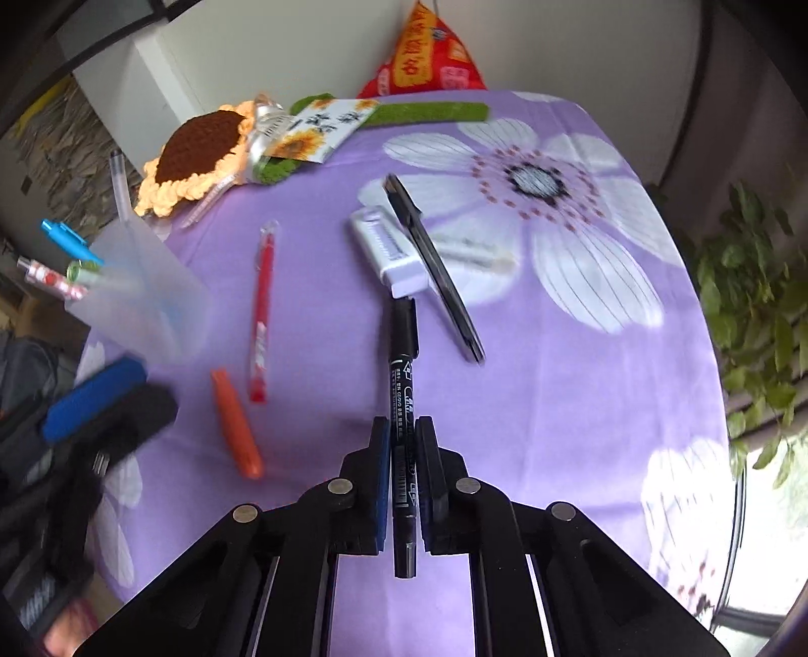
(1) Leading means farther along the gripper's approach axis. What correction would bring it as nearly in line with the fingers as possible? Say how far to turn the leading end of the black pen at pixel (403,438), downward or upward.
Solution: Turn it down by 48 degrees
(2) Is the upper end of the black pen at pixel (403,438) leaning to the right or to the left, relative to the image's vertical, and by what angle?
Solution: Left by 1 degree
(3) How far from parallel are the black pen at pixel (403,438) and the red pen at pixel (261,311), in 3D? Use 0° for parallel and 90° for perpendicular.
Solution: 9 degrees
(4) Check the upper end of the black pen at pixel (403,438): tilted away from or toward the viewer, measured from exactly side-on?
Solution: Away
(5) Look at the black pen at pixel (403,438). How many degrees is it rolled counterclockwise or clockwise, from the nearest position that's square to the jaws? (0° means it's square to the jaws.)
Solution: CCW by 2 degrees
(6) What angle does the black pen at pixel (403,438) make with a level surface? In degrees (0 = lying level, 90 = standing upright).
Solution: 2 degrees
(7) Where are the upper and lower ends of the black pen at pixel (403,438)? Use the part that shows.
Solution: (400,297) and (406,577)
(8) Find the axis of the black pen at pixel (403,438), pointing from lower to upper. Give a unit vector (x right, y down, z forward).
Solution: x=-0.03, y=-0.87, z=0.50
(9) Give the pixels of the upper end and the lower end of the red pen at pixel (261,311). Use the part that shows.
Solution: (271,220) and (258,403)
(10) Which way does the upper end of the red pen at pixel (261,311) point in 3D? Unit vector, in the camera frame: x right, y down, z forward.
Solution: x=-0.18, y=-0.87, z=0.47
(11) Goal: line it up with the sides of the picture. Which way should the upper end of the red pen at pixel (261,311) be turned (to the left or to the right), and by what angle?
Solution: Turn it left by 4 degrees
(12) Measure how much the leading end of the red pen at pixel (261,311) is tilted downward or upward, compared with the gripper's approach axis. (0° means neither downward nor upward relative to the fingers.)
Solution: Up by 50 degrees
